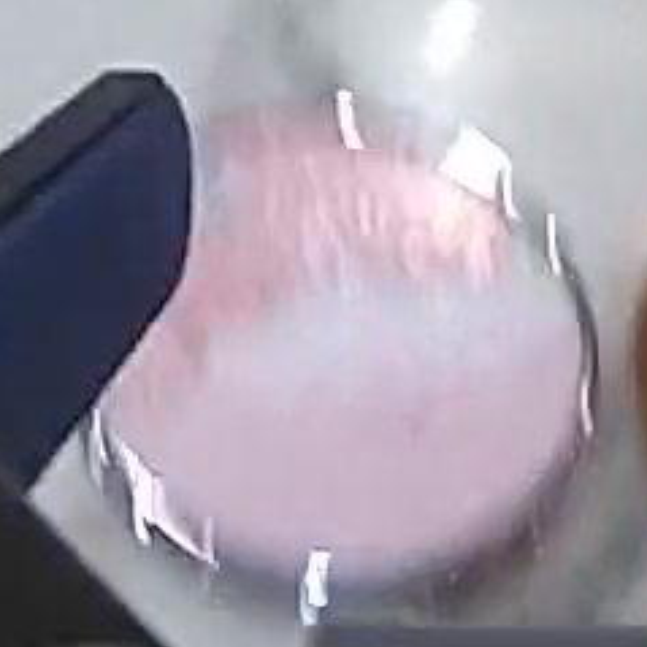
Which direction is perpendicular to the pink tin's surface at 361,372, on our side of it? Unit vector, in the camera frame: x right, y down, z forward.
x=0.05, y=-0.41, z=-0.91

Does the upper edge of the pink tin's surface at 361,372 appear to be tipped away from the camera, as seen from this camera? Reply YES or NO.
YES

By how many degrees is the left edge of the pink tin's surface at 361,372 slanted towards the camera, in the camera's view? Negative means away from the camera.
4

